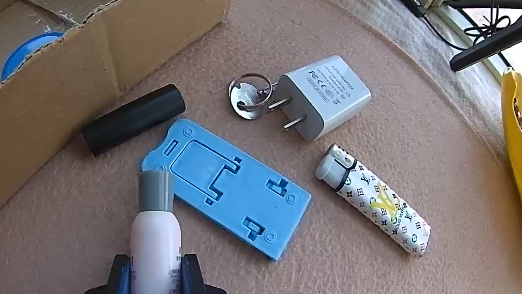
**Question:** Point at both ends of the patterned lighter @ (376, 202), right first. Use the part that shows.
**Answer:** (424, 252) and (323, 157)

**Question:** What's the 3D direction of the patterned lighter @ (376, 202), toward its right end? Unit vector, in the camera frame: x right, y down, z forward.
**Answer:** x=0.81, y=0.58, z=-0.07

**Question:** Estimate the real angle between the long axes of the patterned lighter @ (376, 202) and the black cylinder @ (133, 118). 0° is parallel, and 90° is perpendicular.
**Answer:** 70°

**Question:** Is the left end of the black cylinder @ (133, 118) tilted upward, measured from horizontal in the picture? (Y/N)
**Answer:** N

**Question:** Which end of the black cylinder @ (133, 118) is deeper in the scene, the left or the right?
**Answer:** right

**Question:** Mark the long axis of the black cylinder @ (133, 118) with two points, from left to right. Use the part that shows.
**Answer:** (86, 143) and (181, 95)

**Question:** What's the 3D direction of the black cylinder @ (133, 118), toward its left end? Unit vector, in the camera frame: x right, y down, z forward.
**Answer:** x=-0.76, y=0.44, z=-0.47

